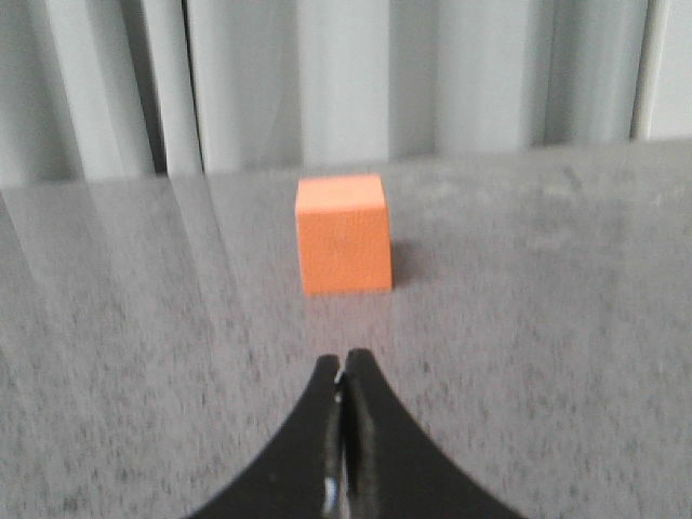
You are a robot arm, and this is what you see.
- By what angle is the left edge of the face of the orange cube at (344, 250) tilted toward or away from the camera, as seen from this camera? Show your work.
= Normal (right, down, forward): (0.01, 0.43, -0.90)
Result: 0 deg
